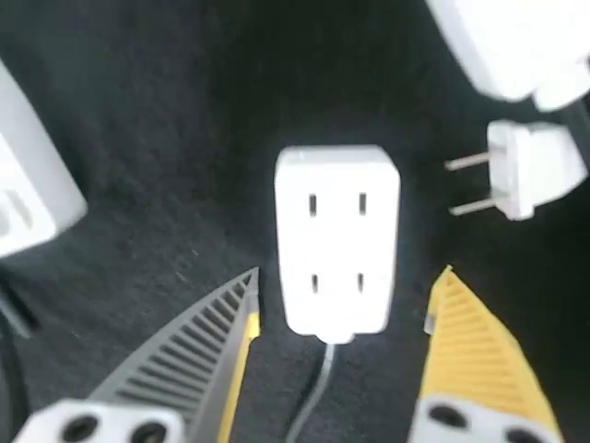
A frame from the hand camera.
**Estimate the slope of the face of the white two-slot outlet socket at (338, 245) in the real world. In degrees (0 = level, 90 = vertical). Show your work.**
Normal (right, down, forward): [-0.02, 0.37, -0.93]
Up: [-0.02, 0.40, -0.92]
Result: 2 degrees

